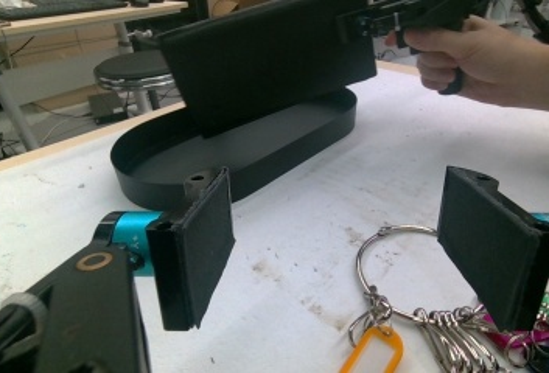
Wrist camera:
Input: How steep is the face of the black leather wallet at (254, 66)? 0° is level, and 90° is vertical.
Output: 90 deg.
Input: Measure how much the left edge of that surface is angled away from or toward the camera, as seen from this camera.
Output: Toward by 6 deg.
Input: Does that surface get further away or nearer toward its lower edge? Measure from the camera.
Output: Further away.
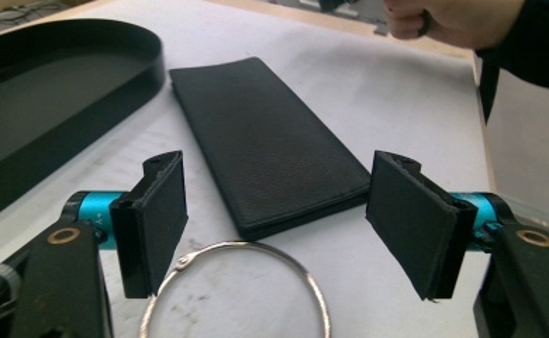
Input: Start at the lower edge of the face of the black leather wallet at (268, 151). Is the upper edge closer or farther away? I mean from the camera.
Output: Farther away.
